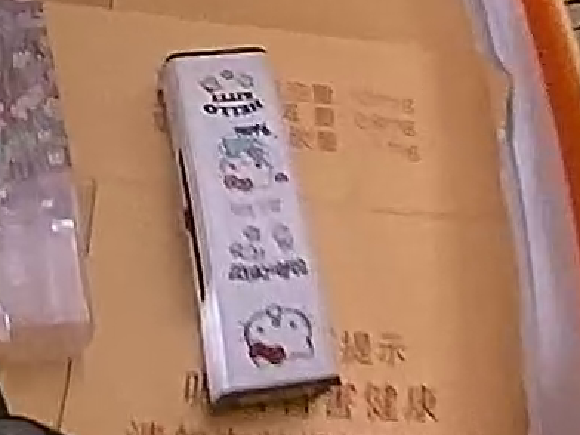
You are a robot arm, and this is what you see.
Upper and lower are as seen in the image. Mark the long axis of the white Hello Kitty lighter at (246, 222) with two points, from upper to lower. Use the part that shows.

(208, 44) and (271, 402)

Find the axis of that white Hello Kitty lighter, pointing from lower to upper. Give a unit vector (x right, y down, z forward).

(-0.21, -0.89, 0.40)

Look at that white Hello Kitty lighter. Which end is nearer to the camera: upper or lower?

The lower end

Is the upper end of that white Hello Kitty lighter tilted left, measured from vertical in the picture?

Yes

